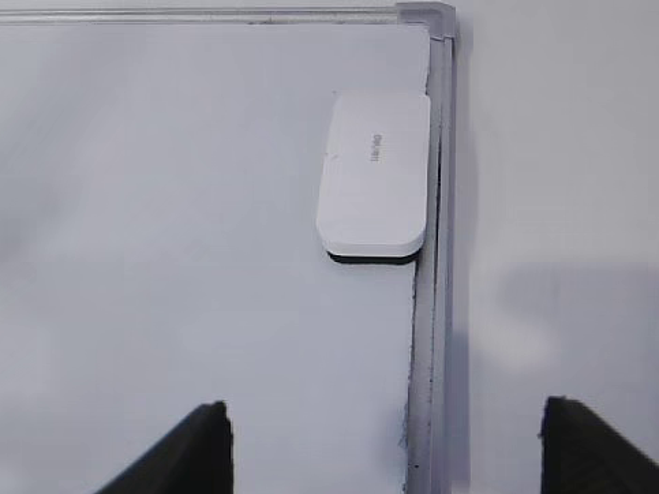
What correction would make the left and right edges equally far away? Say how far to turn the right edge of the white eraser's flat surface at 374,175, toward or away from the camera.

turn it away from the camera by 5 deg

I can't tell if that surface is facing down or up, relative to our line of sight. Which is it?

up

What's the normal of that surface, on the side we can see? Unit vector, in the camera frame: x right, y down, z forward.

(-0.11, -0.65, -0.75)

